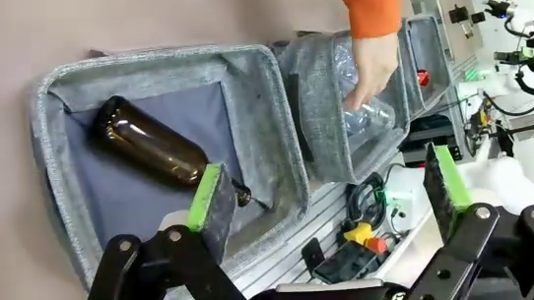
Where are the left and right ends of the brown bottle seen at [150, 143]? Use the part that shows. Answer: [99, 111] and [203, 173]
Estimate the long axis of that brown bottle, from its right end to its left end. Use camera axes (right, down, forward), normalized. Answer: x=-0.65, y=-0.42, z=-0.64
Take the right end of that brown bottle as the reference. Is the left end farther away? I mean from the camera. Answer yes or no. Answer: no
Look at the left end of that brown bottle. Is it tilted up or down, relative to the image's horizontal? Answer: up
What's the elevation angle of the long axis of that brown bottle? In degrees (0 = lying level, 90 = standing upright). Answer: 1 deg
